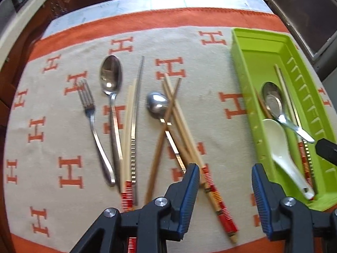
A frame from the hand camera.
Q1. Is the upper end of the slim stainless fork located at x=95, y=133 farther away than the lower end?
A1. yep

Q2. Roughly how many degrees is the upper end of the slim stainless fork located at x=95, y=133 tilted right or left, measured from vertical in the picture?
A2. 16° left

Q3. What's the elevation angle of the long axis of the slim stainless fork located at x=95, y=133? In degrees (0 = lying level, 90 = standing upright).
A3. 1°

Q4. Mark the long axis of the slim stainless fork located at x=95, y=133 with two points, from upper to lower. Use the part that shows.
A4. x=83, y=79 and x=114, y=185

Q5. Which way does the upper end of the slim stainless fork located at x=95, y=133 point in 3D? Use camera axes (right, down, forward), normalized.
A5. [-0.44, -0.82, 0.37]

